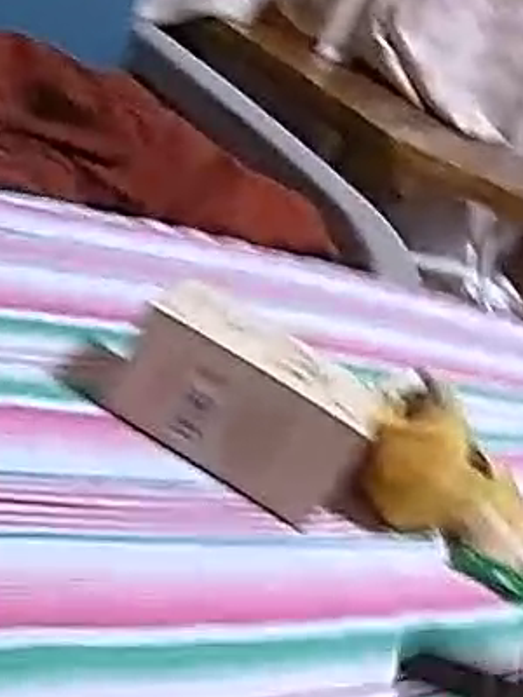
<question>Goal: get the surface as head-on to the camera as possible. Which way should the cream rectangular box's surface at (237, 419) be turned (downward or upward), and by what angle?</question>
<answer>Turn it 19 degrees upward.</answer>
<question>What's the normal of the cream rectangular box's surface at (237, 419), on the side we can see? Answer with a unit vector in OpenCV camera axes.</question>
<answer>[-0.15, 0.27, -0.95]</answer>
